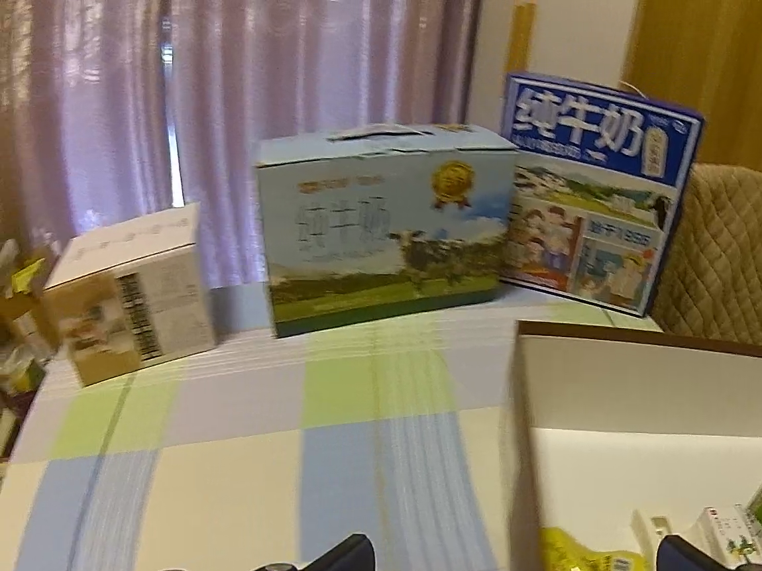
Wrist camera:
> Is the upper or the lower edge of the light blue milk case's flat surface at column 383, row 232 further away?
lower
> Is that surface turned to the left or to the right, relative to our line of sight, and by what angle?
right by 14 degrees
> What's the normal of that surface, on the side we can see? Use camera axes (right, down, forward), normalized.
x=0.23, y=0.48, z=-0.85
